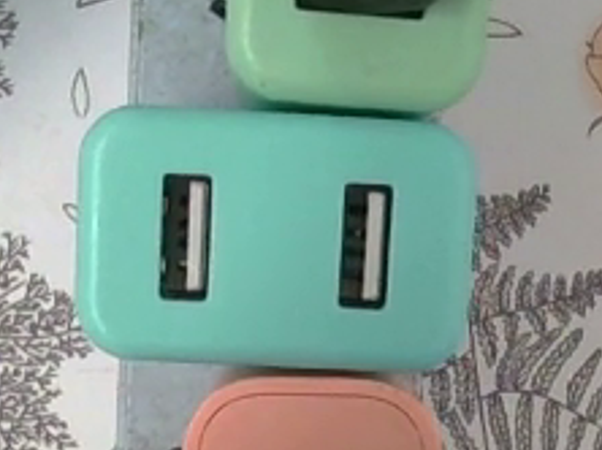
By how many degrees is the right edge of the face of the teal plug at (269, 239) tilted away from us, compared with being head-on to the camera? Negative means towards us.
0
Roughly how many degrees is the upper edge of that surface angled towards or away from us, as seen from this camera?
3 degrees towards
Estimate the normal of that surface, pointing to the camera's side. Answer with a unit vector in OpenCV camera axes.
(0.03, 0.04, -1.00)
